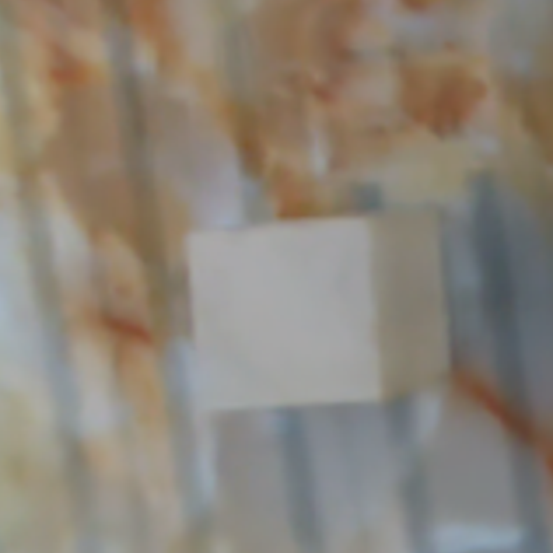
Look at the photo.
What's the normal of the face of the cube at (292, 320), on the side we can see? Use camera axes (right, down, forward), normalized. x=-0.45, y=0.13, z=-0.89
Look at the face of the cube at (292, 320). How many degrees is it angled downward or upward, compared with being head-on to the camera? 10 degrees down
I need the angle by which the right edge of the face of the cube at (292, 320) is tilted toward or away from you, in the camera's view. 26 degrees toward
